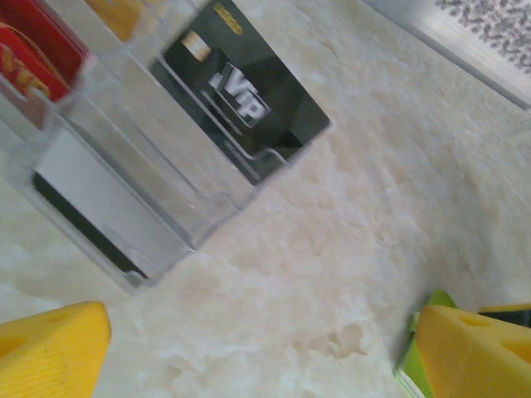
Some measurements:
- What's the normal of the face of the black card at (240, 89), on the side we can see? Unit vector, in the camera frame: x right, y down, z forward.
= [-0.09, 0.29, -0.95]
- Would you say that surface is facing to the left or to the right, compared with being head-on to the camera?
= Left.
